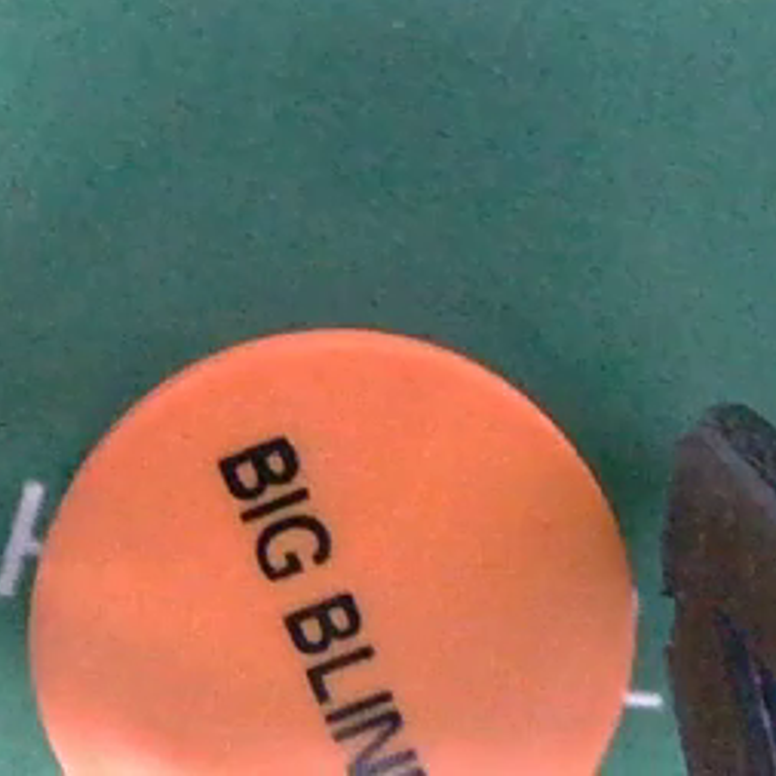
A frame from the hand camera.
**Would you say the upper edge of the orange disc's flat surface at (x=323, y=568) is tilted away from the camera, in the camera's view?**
No

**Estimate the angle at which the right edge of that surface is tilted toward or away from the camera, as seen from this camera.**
Away by 5 degrees

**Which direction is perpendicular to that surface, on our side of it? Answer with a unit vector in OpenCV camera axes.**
x=0.13, y=0.32, z=-0.94

